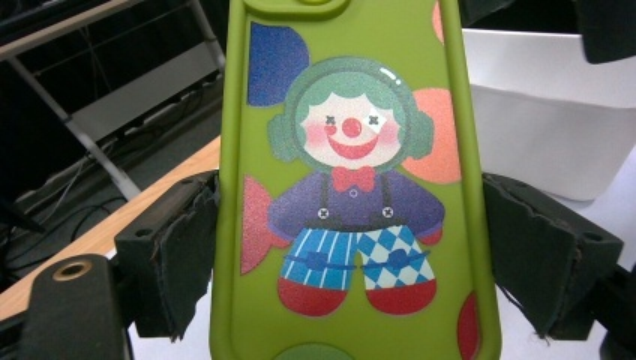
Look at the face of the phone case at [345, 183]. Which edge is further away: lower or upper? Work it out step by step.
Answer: Normal (right, down, forward): (0.01, -0.23, -0.97)
Result: upper
